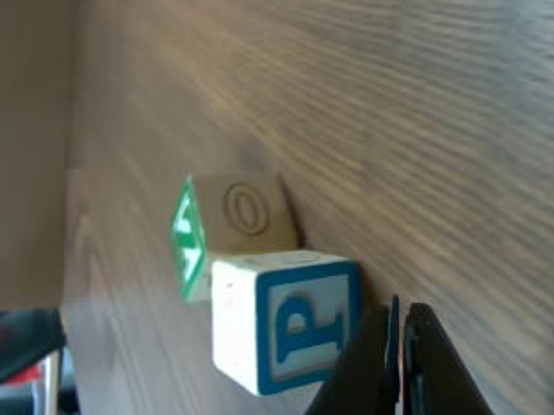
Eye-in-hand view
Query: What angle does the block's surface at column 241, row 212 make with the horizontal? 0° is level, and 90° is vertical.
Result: 89 degrees
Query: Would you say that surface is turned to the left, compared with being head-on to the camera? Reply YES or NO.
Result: NO
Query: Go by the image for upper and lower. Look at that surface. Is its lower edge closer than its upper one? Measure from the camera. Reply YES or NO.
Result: YES
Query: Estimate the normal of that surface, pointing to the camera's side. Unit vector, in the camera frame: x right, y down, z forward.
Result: x=0.28, y=-0.59, z=-0.76
